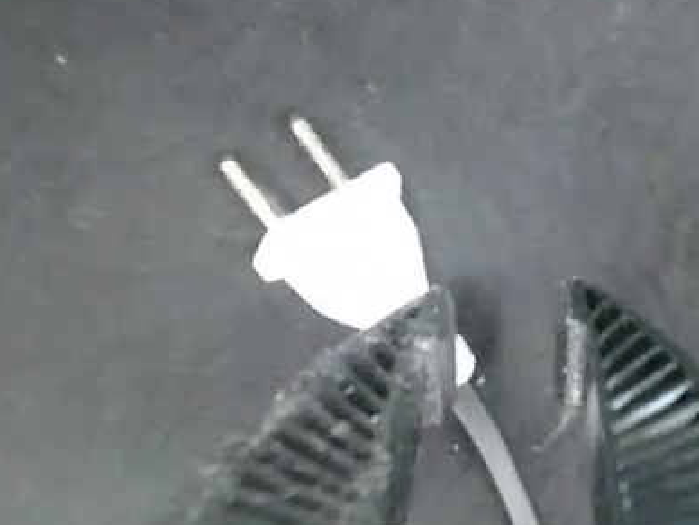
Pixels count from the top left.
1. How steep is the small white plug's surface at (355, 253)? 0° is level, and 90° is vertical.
2 degrees
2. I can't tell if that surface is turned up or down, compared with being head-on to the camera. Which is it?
down
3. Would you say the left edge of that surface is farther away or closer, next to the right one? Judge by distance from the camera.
farther away
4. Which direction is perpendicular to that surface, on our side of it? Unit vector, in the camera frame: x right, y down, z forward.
(-0.15, 0.46, -0.87)
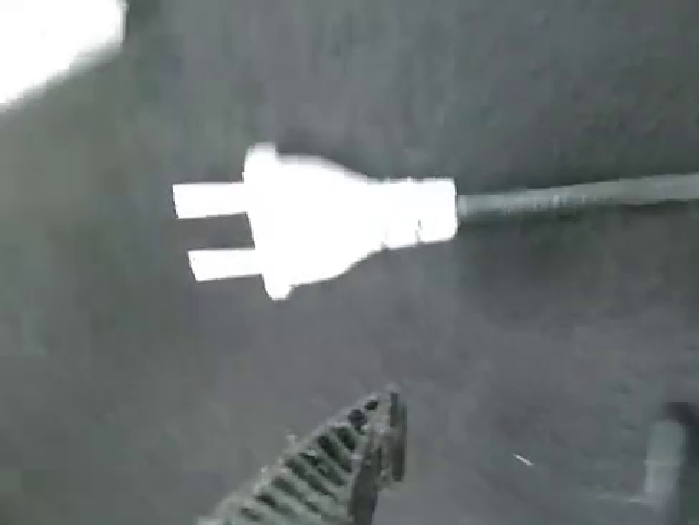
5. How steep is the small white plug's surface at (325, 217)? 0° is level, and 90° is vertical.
1 degree
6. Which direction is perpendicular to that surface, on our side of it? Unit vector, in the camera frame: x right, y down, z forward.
(-0.17, 0.43, -0.88)
